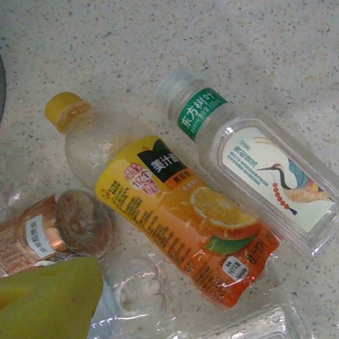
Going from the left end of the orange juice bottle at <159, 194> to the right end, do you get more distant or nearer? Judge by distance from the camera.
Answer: Nearer.
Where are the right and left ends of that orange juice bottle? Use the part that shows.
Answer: <255, 281> and <53, 97>
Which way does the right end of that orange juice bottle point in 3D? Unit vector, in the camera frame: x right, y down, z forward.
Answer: x=0.70, y=0.64, z=-0.32
